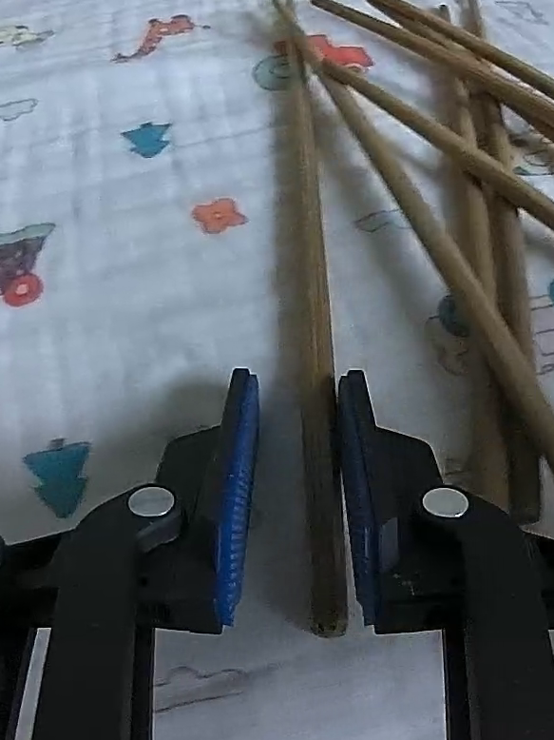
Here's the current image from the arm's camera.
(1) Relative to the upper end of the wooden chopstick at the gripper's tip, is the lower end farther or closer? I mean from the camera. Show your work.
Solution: Ends: lower <330, 636>; upper <299, 47>
Axis, upper to lower (right, down, forward): [0.01, 0.89, -0.45]
Result: closer
